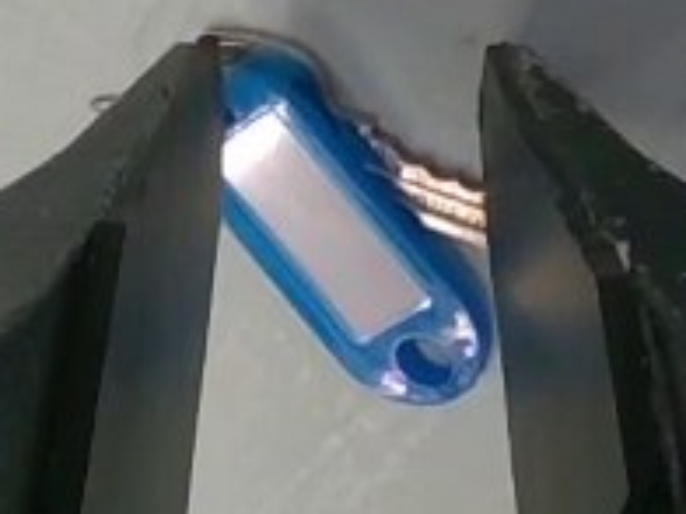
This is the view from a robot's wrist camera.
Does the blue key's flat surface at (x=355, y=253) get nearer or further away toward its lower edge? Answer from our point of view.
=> Further away.
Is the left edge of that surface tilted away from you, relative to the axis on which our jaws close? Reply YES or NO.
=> YES
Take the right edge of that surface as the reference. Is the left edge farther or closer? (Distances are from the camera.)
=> Farther.
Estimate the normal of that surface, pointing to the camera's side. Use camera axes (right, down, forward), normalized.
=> (-0.45, 0.51, -0.74)
